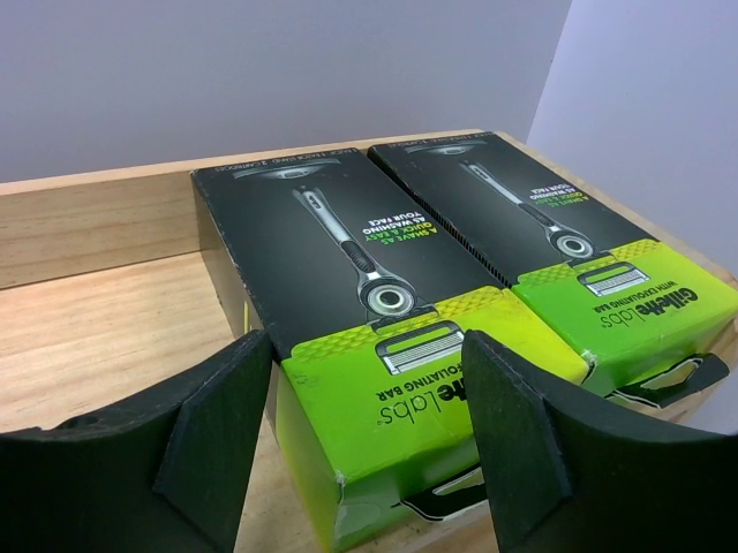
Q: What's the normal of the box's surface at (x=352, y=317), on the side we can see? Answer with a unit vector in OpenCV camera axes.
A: x=0.10, y=-0.77, z=-0.63
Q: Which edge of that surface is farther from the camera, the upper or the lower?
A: Upper
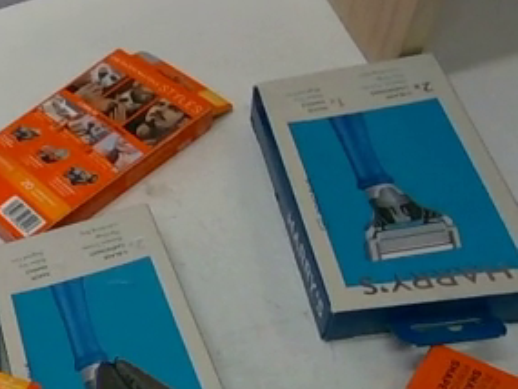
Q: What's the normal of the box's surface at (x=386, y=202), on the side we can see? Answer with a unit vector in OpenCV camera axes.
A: x=0.09, y=-0.63, z=-0.77
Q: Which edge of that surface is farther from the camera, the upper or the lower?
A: Upper
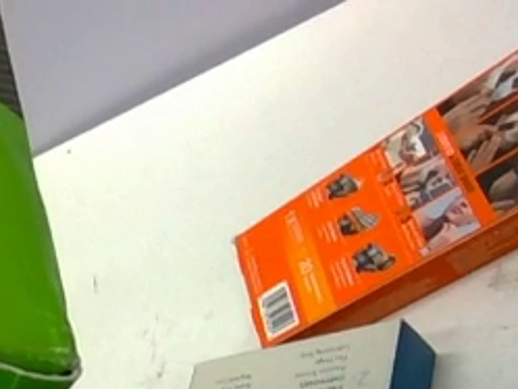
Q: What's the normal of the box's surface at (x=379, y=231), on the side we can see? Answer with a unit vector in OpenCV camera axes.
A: x=-0.55, y=-0.59, z=-0.59
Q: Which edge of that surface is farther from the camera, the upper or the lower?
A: Upper
